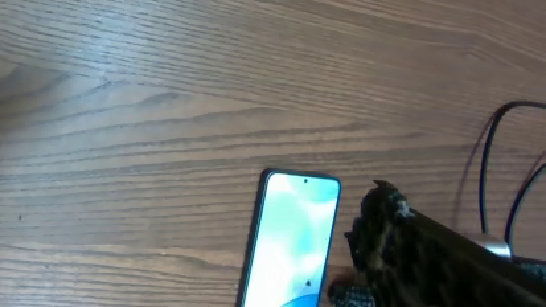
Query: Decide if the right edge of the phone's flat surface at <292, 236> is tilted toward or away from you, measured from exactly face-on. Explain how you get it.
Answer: Normal (right, down, forward): x=0.53, y=0.24, z=-0.82
Result: away
